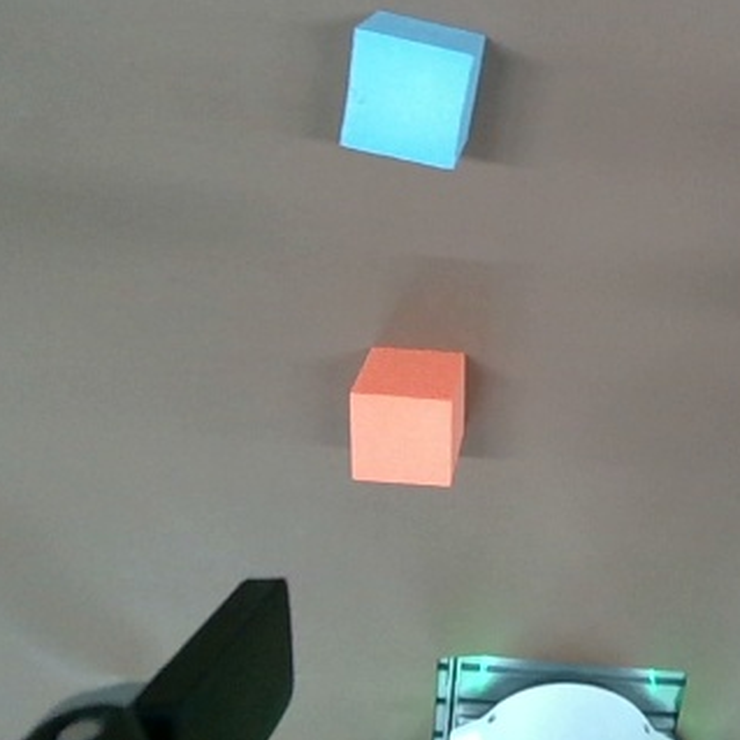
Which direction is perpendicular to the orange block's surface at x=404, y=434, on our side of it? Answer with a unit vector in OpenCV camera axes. [-0.18, 0.47, -0.86]
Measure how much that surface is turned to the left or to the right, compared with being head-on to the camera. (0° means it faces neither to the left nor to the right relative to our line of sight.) 10 degrees left
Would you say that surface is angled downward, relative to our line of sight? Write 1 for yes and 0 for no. 1
